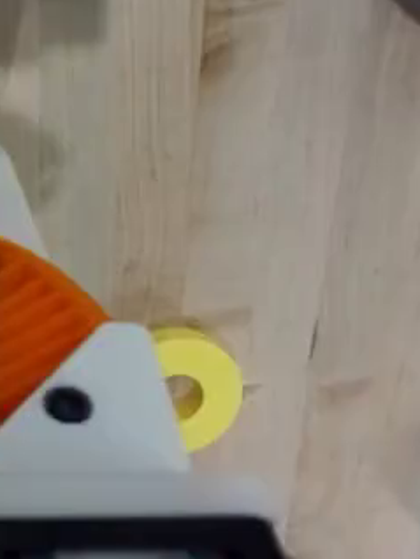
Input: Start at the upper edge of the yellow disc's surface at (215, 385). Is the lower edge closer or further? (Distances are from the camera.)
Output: further
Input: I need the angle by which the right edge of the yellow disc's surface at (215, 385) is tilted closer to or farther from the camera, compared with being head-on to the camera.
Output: 29 degrees farther from the camera
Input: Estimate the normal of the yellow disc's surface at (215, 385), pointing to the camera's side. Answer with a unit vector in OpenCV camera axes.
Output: [0.44, 0.34, -0.83]
